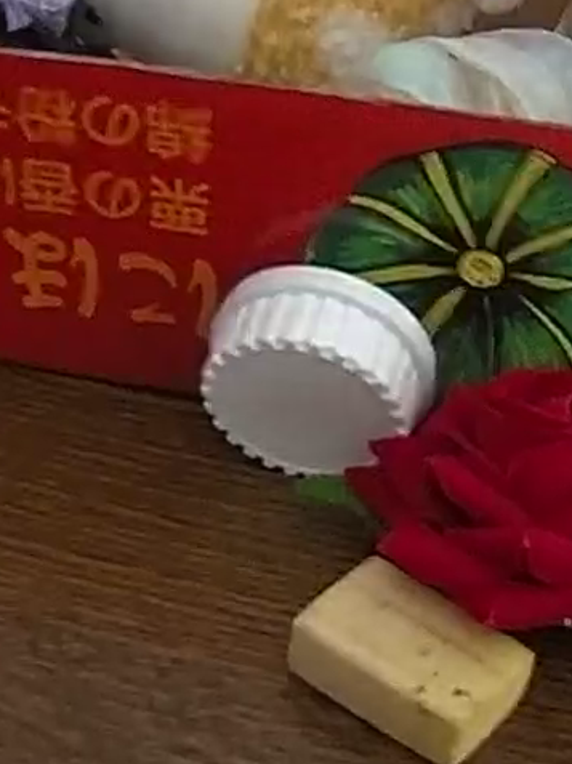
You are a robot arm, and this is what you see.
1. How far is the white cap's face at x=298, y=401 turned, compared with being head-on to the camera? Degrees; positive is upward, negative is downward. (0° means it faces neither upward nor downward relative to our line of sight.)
-39
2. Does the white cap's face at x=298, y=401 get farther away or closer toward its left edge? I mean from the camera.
Farther away.
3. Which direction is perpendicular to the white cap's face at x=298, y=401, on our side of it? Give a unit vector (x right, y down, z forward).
[-0.29, 0.60, -0.75]
